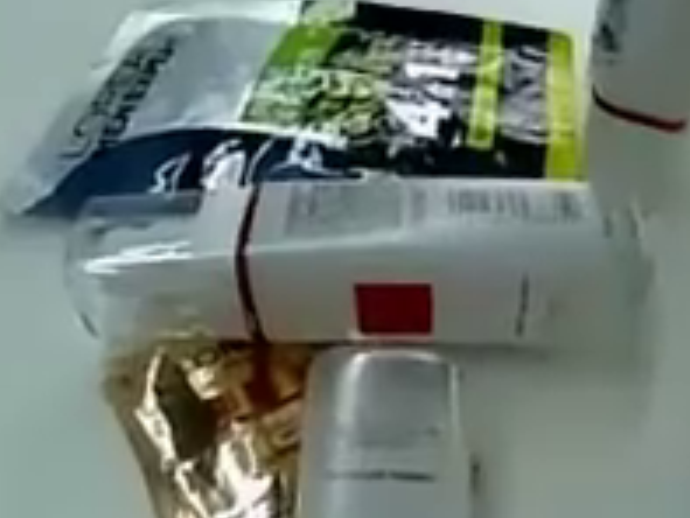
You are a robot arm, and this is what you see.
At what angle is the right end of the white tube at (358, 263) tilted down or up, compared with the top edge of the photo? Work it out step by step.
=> Ends: right (646, 262); left (71, 279)
Result: up by 2 degrees
